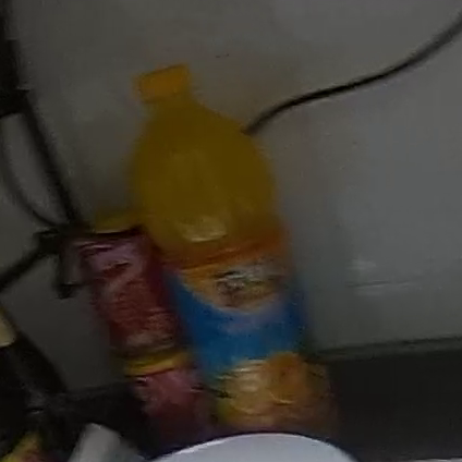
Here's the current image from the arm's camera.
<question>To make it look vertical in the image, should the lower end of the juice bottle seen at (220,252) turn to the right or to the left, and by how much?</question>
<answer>turn it to the left by 18 degrees</answer>
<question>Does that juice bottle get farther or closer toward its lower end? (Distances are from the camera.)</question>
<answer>farther</answer>
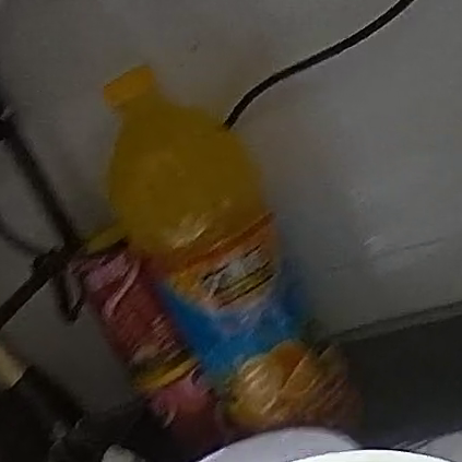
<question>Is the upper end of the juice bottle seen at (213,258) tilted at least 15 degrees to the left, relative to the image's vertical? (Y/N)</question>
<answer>Y</answer>
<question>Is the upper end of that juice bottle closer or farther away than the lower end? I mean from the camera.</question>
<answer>closer</answer>
